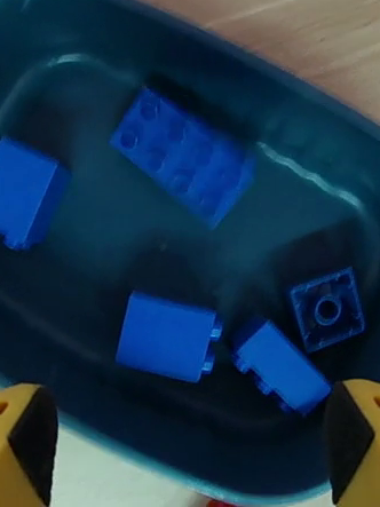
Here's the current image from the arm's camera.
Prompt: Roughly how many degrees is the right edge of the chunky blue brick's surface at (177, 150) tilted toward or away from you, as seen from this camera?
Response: toward me by 2 degrees

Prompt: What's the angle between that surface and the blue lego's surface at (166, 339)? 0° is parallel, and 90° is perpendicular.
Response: 6 degrees

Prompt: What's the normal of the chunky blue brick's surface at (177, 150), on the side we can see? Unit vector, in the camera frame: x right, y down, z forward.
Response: (-0.01, 0.12, -0.99)

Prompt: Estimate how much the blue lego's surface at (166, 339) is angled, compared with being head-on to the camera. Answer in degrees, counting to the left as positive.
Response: 0

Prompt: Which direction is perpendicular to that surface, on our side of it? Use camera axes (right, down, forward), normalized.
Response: (0.04, 0.03, -1.00)

